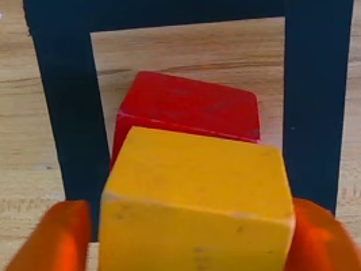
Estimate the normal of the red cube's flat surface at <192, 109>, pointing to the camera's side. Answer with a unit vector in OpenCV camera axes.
(0.16, -0.91, -0.39)
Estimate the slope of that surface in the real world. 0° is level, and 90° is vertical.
88 degrees
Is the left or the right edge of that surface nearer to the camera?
Left
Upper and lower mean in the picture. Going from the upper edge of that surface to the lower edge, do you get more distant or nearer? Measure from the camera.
Nearer
